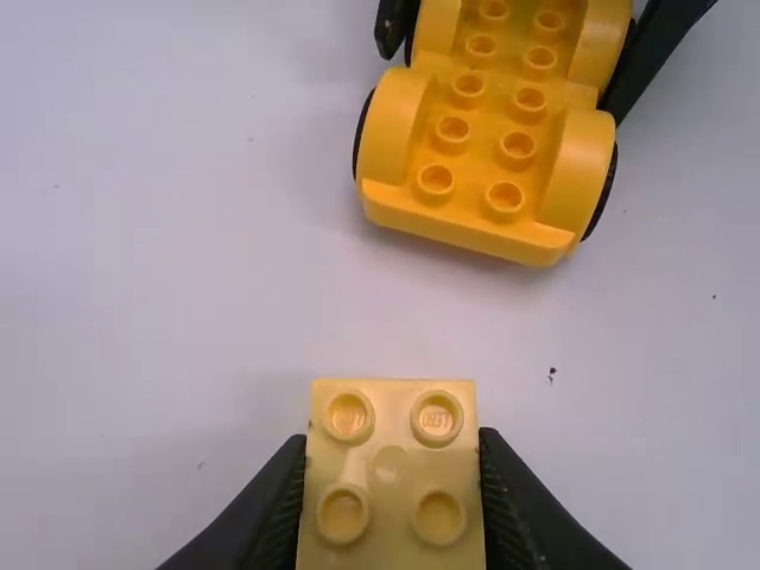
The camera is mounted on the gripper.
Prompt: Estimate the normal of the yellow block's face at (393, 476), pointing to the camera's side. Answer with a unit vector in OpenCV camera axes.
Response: x=-0.04, y=-0.42, z=-0.91

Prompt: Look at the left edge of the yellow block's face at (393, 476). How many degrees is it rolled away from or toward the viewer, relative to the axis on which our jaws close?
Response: 1 degree away

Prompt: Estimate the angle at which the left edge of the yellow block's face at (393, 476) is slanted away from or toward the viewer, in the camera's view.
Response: 1 degree away

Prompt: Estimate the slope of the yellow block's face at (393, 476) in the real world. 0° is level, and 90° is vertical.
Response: 2 degrees

